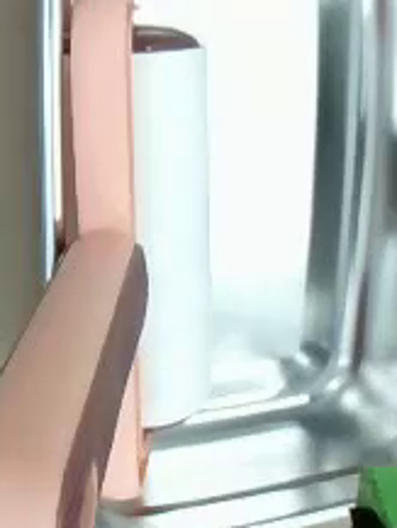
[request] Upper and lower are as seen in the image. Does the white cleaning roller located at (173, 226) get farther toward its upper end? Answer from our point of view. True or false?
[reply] False.
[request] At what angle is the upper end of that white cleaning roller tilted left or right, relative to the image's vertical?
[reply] 2 degrees left.
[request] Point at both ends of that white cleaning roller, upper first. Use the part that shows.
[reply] (165, 26) and (179, 426)
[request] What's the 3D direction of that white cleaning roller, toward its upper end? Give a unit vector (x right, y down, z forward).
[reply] [-0.02, -0.95, -0.31]
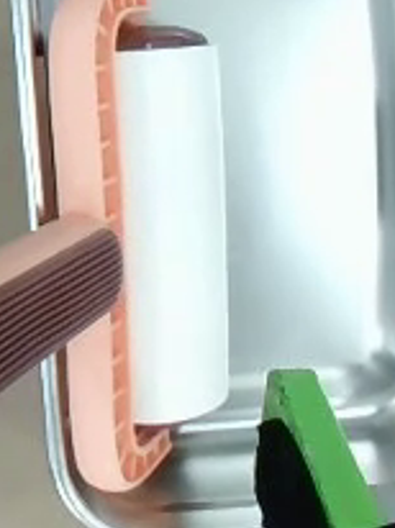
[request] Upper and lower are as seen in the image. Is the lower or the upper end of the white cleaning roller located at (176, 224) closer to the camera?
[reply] The upper end.
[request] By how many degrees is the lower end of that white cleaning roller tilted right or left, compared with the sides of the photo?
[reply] 2 degrees right.
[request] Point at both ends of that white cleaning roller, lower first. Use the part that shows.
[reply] (181, 423) and (166, 24)
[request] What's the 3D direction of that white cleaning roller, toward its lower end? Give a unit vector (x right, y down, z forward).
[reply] [0.03, 0.98, 0.22]
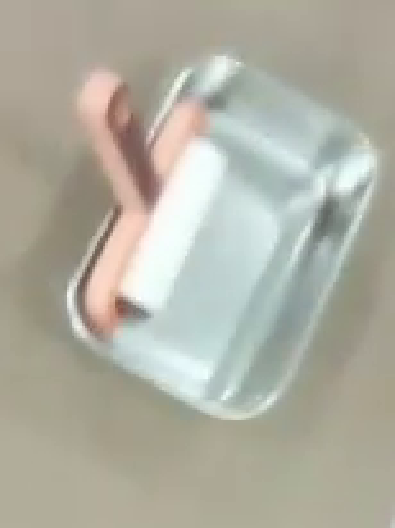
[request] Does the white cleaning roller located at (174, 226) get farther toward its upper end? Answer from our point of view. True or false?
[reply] True.
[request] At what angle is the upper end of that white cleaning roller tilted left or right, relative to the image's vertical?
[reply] 25 degrees right.
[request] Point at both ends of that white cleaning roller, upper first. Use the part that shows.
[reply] (214, 143) and (135, 310)
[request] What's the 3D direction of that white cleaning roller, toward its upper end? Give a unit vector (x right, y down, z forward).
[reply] [0.39, -0.86, 0.33]
